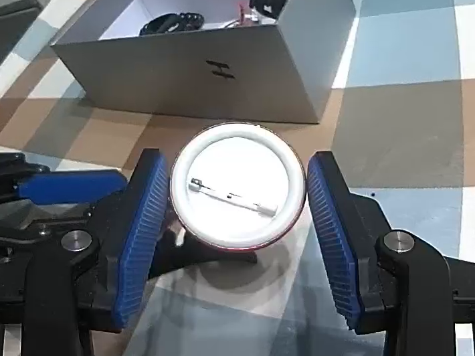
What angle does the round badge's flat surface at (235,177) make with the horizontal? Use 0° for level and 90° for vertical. 29 degrees
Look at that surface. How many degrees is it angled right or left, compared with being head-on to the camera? 0 degrees
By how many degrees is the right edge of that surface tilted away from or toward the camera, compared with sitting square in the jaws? 0 degrees
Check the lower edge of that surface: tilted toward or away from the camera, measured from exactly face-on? toward
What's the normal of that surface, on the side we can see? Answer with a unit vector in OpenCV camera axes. x=0.00, y=-0.30, z=-0.95
